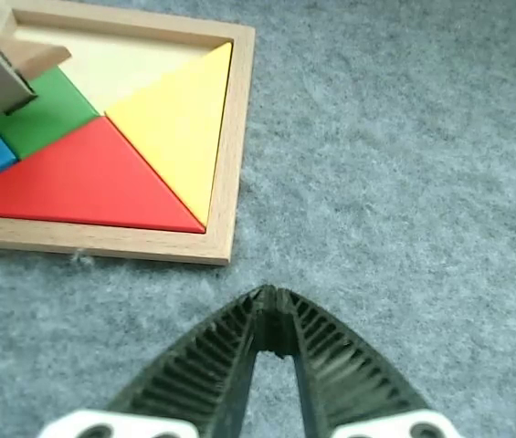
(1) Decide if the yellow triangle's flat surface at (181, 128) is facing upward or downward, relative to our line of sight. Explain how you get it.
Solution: Normal (right, down, forward): x=0.06, y=-0.38, z=-0.92
Result: up
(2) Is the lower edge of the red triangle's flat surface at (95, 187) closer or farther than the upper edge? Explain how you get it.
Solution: Normal (right, down, forward): x=0.05, y=-0.38, z=-0.92
Result: closer
